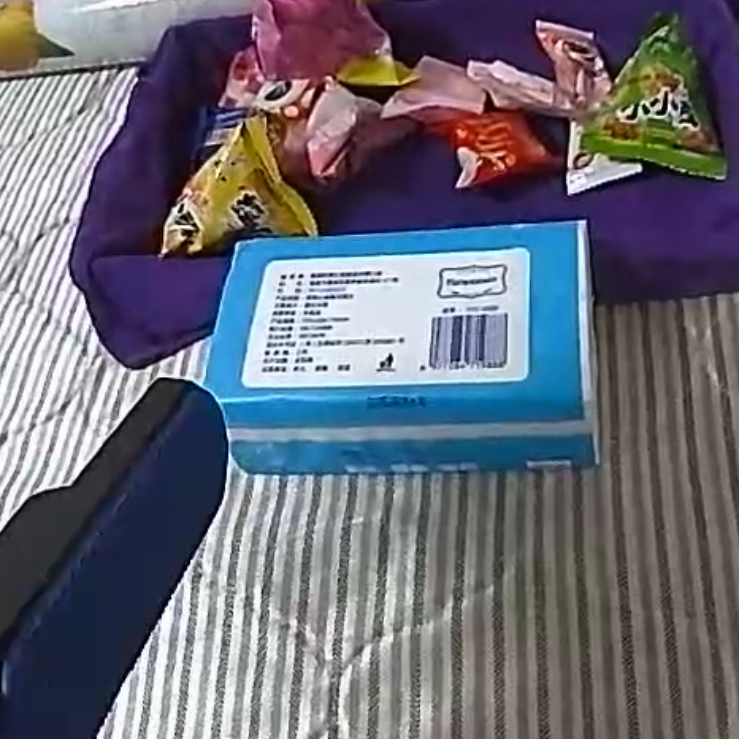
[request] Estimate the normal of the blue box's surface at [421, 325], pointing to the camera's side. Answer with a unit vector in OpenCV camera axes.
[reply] [-0.25, -0.53, -0.81]
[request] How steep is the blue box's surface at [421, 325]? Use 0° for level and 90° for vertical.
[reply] 1°
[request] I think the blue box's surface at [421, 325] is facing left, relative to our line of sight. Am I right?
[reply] yes
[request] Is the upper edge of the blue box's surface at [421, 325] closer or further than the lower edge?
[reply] further
